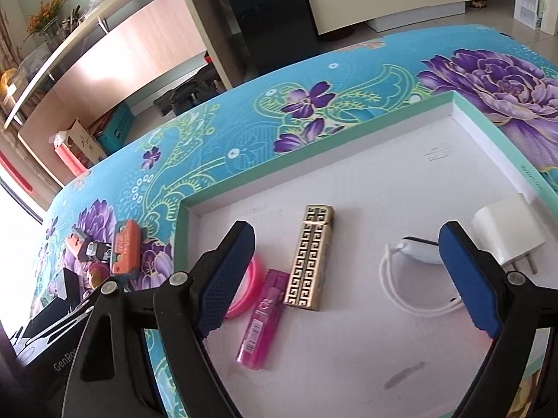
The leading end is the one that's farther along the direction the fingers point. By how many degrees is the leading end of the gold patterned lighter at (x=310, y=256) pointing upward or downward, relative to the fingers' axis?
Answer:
upward by 36 deg
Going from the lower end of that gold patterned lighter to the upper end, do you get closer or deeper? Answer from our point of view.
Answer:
deeper
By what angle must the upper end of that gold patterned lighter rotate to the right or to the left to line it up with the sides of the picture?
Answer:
turn it to the left by 11 deg
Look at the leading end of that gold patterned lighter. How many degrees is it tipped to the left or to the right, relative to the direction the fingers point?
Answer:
to the right by 9 deg
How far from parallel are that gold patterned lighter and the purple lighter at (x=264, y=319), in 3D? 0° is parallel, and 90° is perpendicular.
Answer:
7 deg
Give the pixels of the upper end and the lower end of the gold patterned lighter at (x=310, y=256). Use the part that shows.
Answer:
(x=320, y=204) and (x=301, y=309)
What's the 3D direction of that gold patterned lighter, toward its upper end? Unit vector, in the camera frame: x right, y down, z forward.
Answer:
[0.25, -0.88, 0.41]
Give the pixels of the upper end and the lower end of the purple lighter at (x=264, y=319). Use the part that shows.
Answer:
(x=280, y=270) and (x=249, y=368)
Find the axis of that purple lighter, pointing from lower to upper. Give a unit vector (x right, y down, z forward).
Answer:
[0.35, -0.87, 0.34]
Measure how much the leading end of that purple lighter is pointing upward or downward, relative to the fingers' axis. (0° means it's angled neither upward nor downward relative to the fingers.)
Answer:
upward by 38 deg
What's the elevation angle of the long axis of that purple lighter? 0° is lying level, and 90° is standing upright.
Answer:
0 deg
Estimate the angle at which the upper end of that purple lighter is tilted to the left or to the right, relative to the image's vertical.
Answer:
to the right by 18 deg
